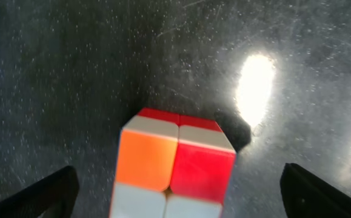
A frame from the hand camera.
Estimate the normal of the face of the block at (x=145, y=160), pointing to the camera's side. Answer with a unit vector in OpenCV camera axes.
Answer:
x=-0.04, y=0.16, z=-0.99
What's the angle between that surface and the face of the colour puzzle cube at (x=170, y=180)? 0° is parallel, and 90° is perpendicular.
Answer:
0°
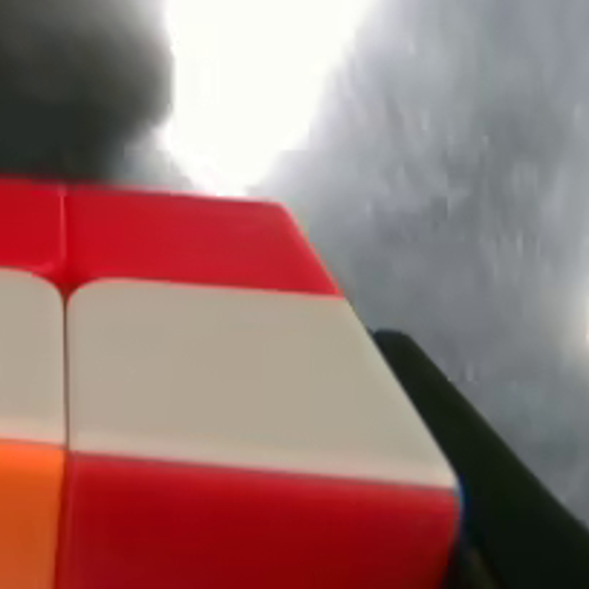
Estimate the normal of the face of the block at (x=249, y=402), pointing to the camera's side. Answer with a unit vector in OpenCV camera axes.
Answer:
x=0.19, y=-0.86, z=-0.48
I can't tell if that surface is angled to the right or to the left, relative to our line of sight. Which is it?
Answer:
right
